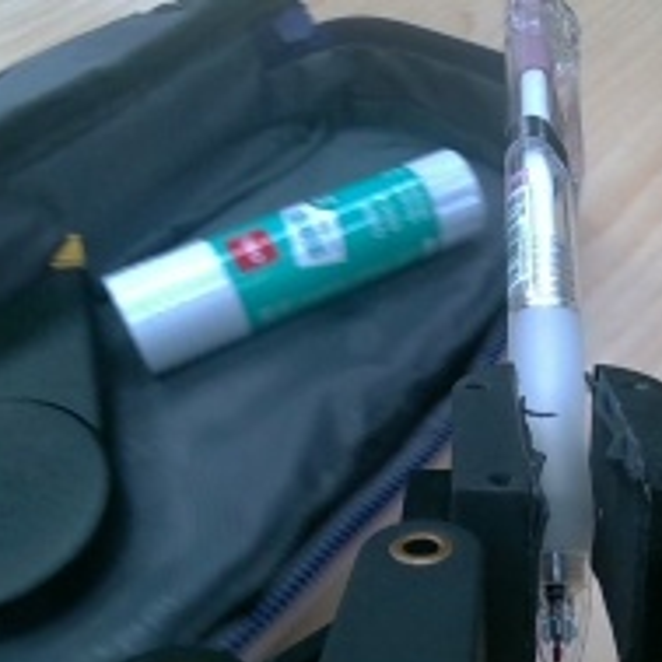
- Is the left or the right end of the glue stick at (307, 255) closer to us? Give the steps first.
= Ends: left (129, 333); right (476, 182)
Axis, right to left (right, down, forward): [-0.88, 0.43, -0.20]
Result: Left
